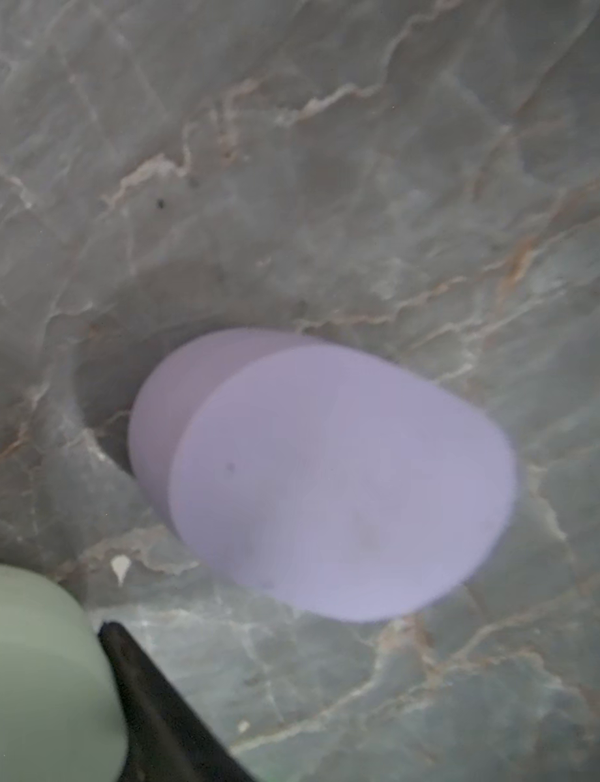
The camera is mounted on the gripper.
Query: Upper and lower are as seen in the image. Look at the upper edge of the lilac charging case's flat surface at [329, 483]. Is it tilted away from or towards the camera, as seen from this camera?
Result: Towards
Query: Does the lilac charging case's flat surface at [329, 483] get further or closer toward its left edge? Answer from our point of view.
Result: Closer
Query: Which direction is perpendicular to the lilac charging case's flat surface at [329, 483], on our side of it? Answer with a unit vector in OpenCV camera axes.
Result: x=0.59, y=0.27, z=-0.76
